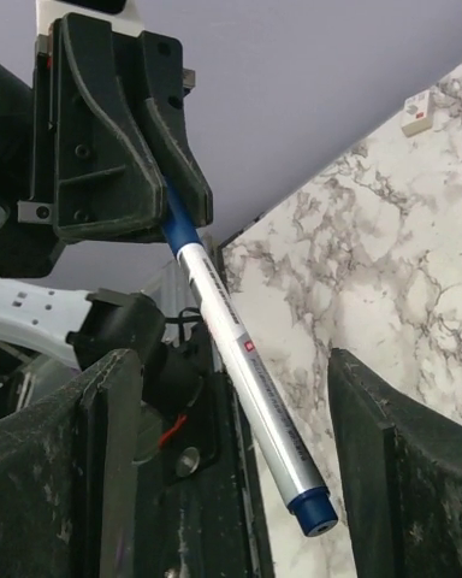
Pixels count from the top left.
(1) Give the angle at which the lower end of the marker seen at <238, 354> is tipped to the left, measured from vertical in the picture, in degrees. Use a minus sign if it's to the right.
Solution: -25
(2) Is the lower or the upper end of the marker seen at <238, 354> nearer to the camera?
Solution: Lower.
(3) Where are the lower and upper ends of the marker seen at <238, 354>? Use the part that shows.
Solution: <321, 533> and <161, 187>
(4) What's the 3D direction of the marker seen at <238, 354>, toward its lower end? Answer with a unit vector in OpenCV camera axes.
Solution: [0.33, 0.66, -0.67]
